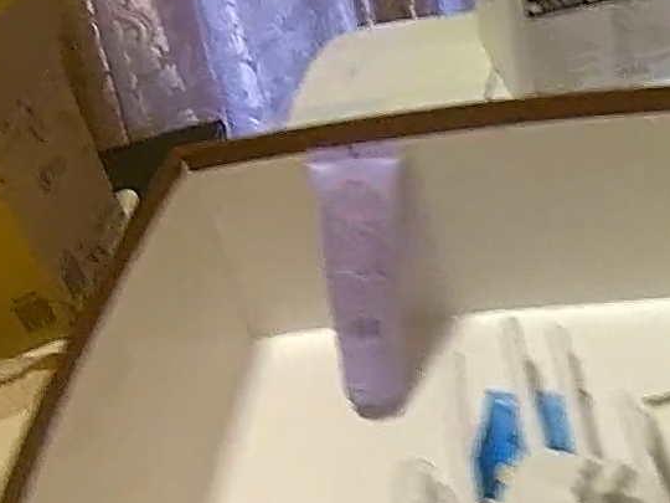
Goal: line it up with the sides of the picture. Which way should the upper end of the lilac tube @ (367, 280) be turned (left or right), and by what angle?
Turn it right by 6 deg
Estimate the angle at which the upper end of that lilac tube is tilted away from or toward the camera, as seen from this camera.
Toward by 7 deg
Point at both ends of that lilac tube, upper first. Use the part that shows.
(355, 143) and (386, 416)
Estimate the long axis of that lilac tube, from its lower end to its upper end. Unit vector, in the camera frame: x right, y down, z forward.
x=-0.13, y=-0.99, z=-0.09
